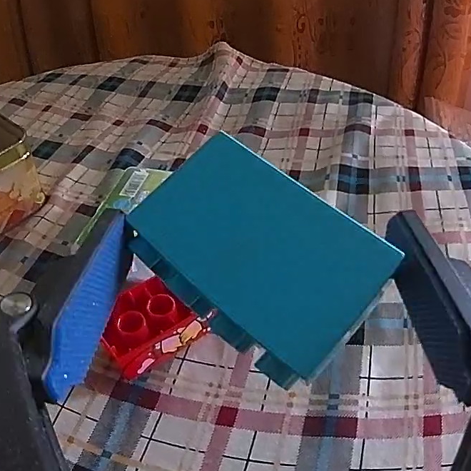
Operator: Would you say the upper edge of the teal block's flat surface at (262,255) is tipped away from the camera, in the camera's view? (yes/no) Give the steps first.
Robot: Normal (right, down, forward): x=-0.14, y=-0.39, z=-0.91
Result: yes
